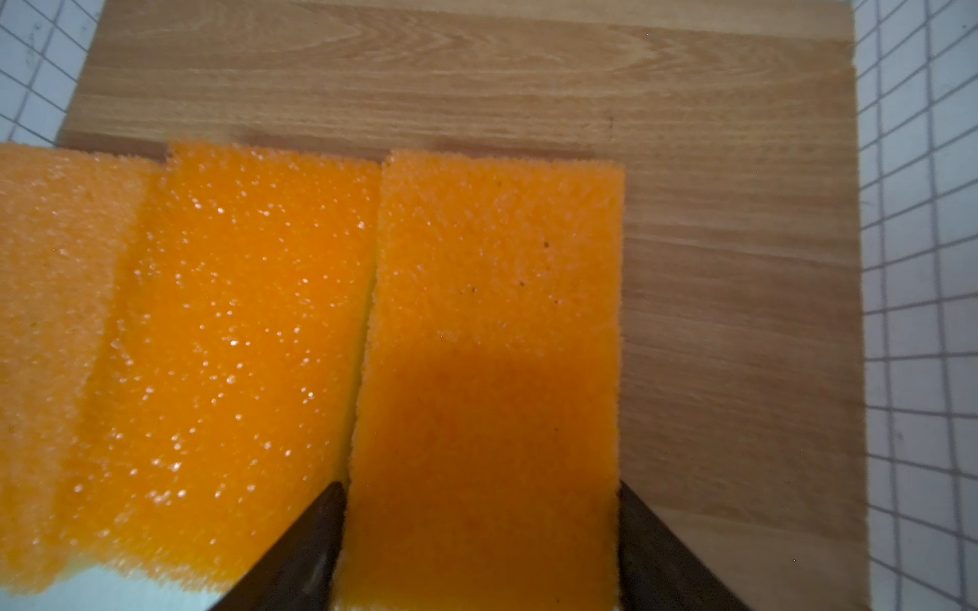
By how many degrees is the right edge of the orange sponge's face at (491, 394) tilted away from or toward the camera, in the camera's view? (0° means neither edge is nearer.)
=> 1° away
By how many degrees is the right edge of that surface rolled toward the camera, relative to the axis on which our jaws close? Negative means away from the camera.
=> 3
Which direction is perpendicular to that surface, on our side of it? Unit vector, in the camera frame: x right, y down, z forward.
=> [0.01, -0.16, -0.99]
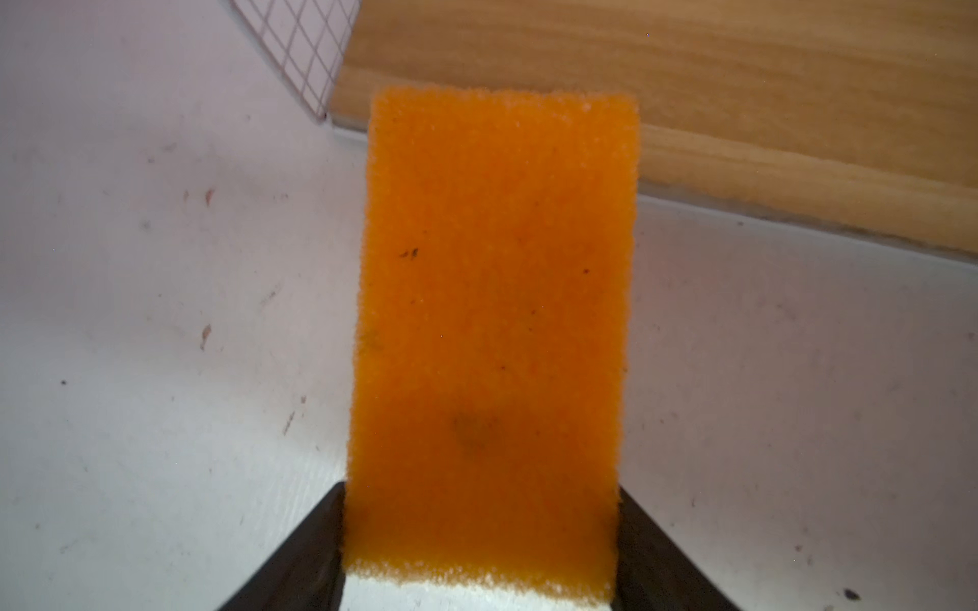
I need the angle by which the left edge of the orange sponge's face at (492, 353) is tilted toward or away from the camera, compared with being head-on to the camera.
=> 1° toward
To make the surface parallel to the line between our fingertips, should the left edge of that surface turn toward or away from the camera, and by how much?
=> Turn it 4° toward the camera
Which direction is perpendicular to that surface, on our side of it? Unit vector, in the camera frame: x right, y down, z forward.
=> [0.00, -0.02, -1.00]
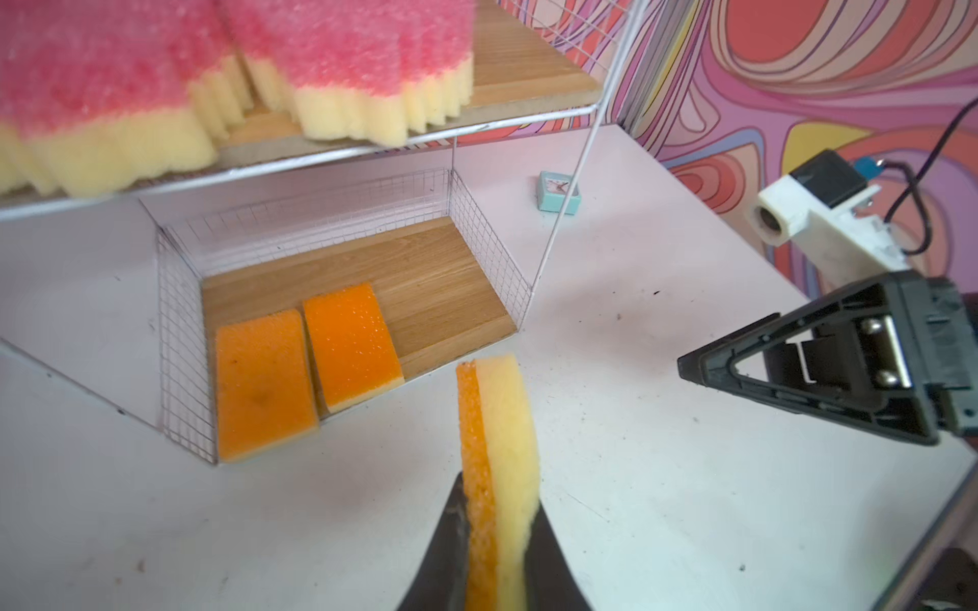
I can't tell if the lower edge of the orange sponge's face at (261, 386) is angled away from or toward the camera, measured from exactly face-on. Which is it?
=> Toward
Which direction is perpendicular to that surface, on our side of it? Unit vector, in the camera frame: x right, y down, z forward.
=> [0.17, -0.59, -0.79]
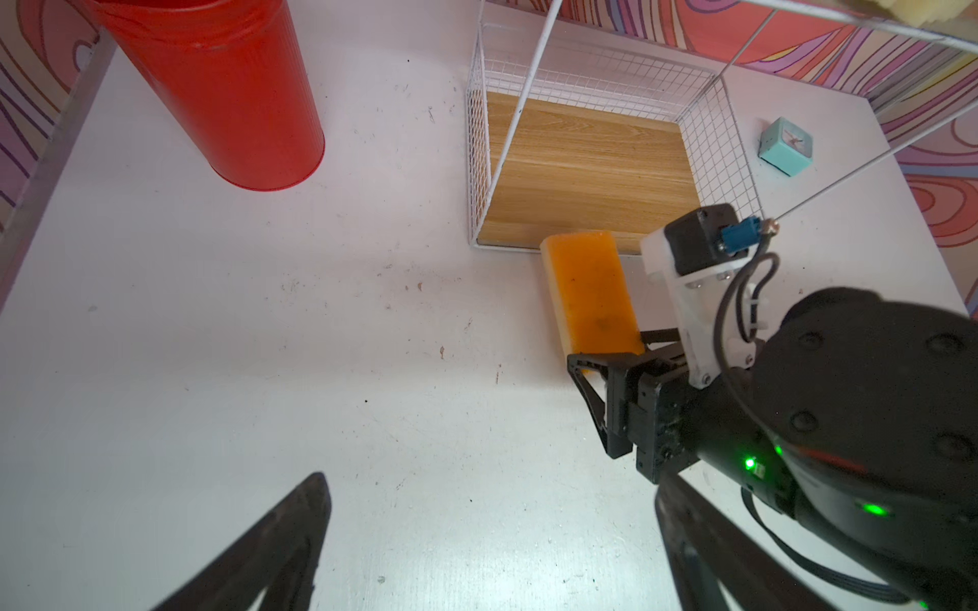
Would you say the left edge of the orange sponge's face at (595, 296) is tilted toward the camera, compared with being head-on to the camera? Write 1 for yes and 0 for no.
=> 1
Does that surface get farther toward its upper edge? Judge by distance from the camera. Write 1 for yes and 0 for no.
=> 1
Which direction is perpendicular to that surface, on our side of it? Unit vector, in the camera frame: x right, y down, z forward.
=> [0.30, -0.19, -0.94]
